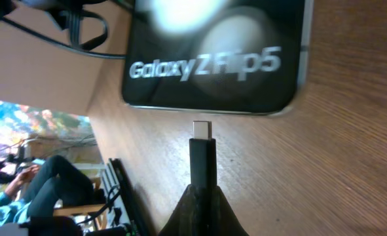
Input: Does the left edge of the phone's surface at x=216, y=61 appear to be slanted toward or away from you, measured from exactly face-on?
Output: away
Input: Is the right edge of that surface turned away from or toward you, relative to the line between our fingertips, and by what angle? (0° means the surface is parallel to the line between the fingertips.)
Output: 32° toward
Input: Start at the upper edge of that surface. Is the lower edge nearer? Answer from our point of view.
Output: yes
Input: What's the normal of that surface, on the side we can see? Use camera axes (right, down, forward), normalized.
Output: [-0.58, -0.08, -0.81]
